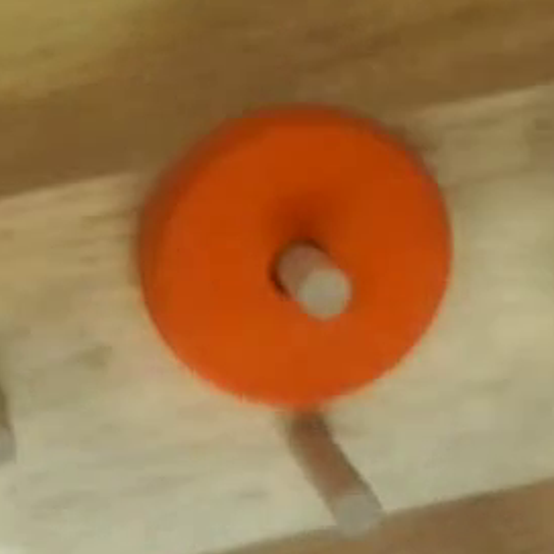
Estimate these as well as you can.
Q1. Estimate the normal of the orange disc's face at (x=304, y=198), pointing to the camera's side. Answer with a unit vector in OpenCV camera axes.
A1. (0.24, 0.30, -0.92)

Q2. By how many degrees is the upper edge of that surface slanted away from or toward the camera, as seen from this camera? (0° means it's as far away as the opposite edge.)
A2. toward the camera by 15°

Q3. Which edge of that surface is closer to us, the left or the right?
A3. the left edge

